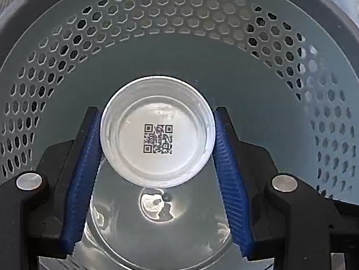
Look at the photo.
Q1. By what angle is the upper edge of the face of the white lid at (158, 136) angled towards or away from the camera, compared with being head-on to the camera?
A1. 4 degrees away from the camera

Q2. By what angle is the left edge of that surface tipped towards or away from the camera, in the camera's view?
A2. 3 degrees away from the camera

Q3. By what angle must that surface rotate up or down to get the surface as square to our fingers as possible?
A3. Turn it 36 degrees down

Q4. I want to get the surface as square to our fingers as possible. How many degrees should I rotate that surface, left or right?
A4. Turn it 6 degrees right

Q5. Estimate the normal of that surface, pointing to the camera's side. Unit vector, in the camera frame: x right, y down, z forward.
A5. (0.00, -0.08, -1.00)

